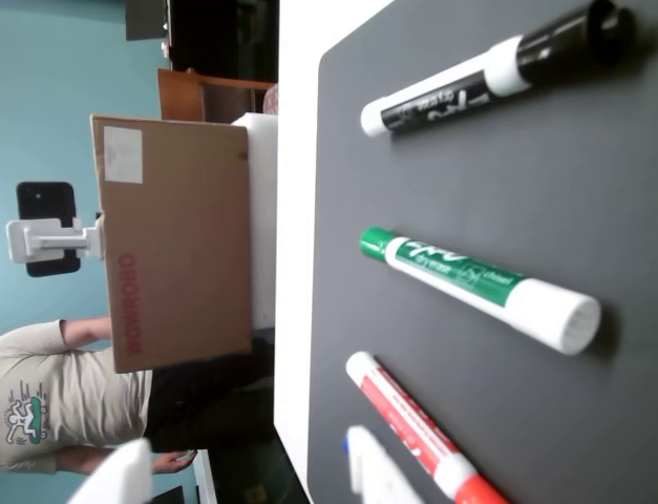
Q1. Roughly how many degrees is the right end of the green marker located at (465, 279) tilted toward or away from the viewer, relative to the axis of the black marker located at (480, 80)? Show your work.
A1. Ends: right (594, 335); left (362, 235)
Axis, left to right (right, down, forward): (0.39, 0.25, -0.88)
Other ends: right (632, 24); left (362, 127)
Other axis, left to right: (0.42, 0.11, -0.90)
Result: 1 degree away.

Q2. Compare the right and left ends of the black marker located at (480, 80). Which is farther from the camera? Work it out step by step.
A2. Ends: right (632, 24); left (362, 127)
Axis, left to right (right, down, forward): (0.42, 0.11, -0.90)
Result: Left.

